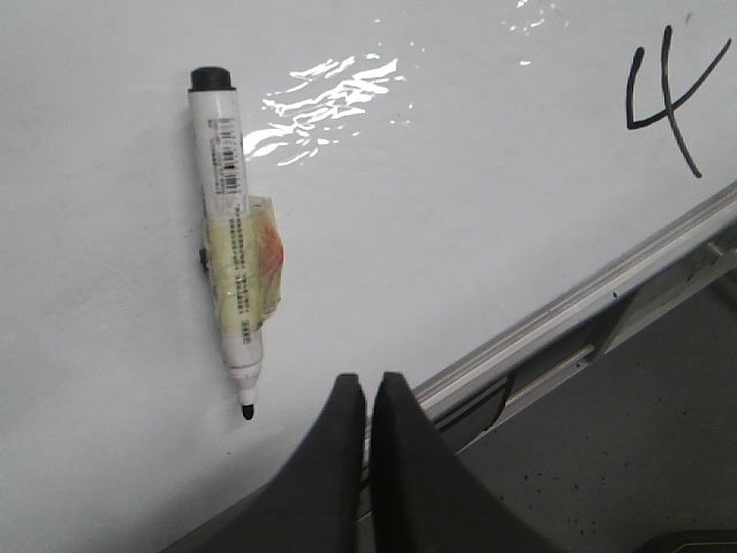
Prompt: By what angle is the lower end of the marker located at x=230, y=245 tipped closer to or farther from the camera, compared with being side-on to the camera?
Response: farther by 15°

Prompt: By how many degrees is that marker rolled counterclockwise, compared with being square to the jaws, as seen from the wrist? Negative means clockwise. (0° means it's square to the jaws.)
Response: 5

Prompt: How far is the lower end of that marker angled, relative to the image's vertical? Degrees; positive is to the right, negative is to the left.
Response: 6

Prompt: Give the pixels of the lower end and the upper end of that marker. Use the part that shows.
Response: x=248, y=419 and x=210, y=67

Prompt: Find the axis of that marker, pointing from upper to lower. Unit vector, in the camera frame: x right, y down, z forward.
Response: x=0.04, y=0.95, z=0.31

